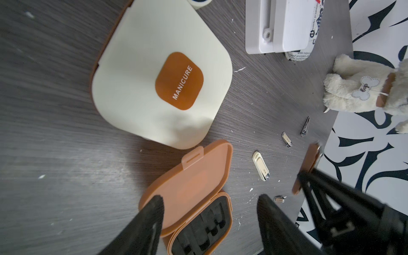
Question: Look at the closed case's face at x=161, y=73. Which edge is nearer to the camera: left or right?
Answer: left

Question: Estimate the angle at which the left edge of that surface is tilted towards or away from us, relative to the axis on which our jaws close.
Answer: 37 deg towards

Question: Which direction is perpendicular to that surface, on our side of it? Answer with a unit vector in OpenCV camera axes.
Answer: [0.58, 0.28, -0.76]

